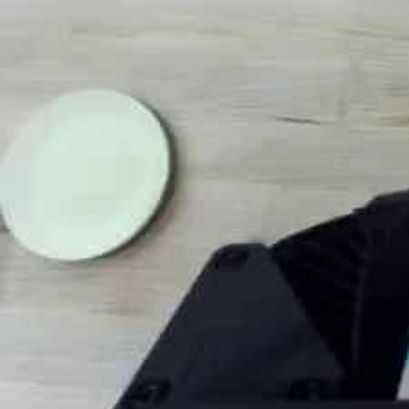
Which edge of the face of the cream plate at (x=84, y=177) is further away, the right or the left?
Left.
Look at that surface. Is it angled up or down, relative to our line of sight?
Up.
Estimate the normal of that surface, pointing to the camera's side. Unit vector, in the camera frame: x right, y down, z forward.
x=-0.53, y=-0.14, z=-0.84
